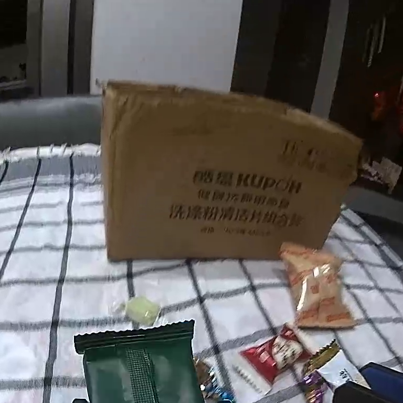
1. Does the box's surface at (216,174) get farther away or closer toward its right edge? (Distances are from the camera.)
Farther away.
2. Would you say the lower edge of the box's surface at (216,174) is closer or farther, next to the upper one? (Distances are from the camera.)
Farther.
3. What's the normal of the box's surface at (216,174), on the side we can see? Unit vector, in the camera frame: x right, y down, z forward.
(0.26, 0.46, -0.85)
